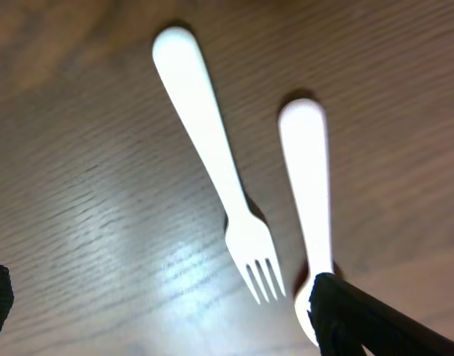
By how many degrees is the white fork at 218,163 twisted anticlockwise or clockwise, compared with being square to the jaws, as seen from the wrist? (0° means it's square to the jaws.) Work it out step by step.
Ends: upper 166,29; lower 271,300
Axis, lower to upper (right, down, forward): x=-0.33, y=-0.86, z=-0.40
Fingers: x=-0.18, y=-0.42, z=0.89
Result: Anticlockwise by 24°
